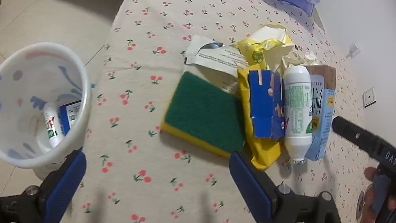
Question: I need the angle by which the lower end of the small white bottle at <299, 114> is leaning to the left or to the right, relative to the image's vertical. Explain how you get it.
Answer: Ends: lower <296, 163>; upper <295, 65>
Result: 1° right

